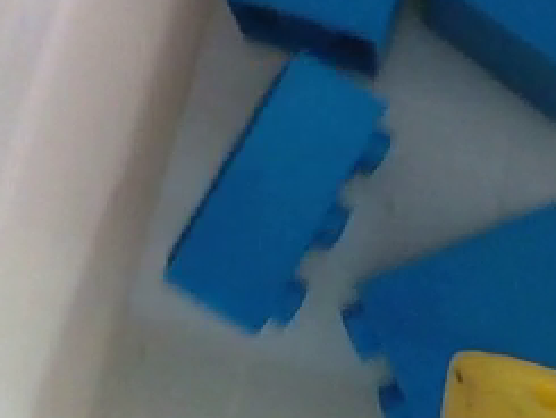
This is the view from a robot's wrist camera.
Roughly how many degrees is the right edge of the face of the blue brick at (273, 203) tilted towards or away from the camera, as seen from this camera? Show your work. Normal (right, down, forward): [-0.08, -0.06, -0.99]
Result: 5° towards.
